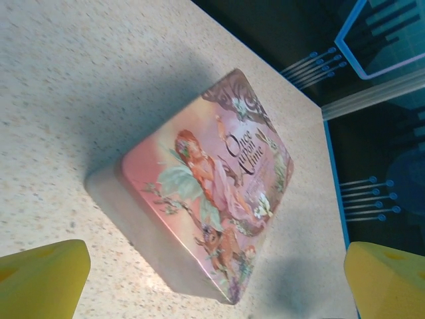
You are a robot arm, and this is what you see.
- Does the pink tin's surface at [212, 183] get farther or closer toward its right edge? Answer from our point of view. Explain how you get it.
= Normal (right, down, forward): x=0.71, y=-0.24, z=-0.66
Result: Farther
